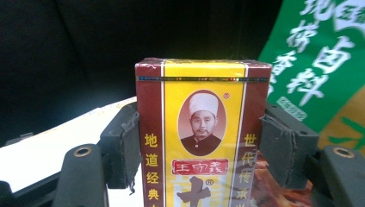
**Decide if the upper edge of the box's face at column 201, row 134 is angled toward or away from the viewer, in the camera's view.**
toward

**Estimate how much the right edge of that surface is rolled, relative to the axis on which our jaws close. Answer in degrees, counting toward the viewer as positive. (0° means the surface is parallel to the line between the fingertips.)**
-1

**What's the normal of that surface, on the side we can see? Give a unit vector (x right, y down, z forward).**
[0.03, 0.27, -0.96]

